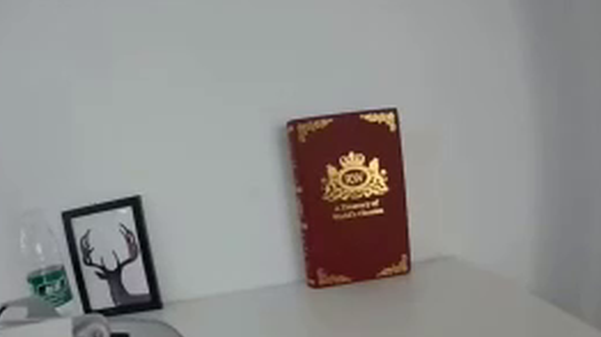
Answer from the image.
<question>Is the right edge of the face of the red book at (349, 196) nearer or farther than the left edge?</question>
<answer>farther</answer>
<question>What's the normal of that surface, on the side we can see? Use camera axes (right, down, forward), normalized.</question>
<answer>(0.10, -0.04, -0.99)</answer>
